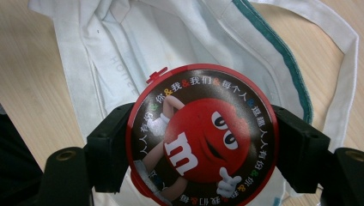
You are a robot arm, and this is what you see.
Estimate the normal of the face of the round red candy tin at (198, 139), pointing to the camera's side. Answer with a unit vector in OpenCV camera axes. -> x=0.00, y=0.02, z=-1.00
